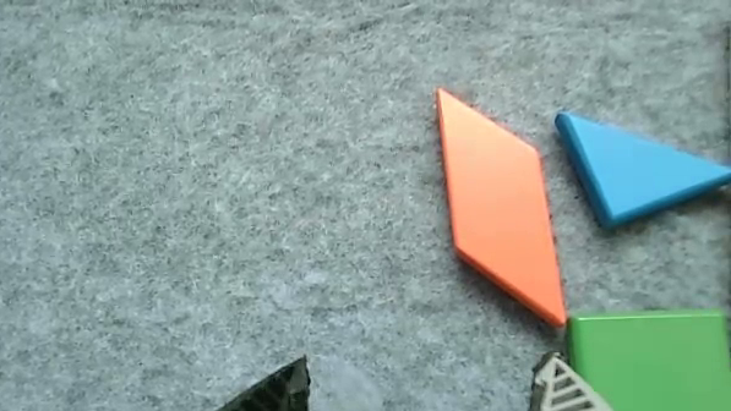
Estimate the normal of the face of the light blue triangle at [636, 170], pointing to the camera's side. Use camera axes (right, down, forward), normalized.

x=-0.14, y=-0.34, z=-0.93

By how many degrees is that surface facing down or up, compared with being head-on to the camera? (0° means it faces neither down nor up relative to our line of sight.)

23° up

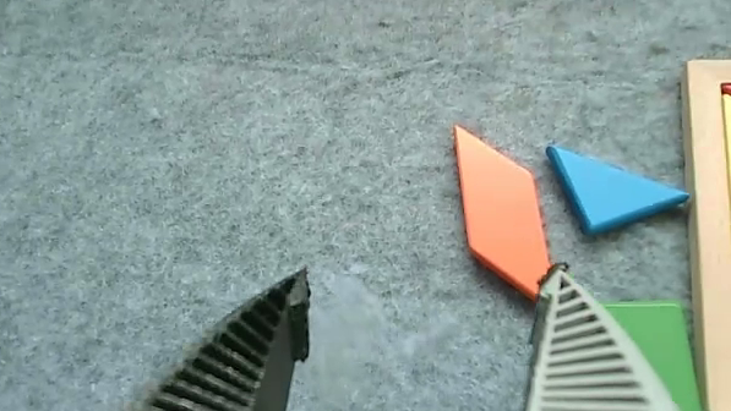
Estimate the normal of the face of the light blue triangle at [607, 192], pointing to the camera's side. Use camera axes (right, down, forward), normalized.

x=-0.17, y=-0.35, z=-0.92

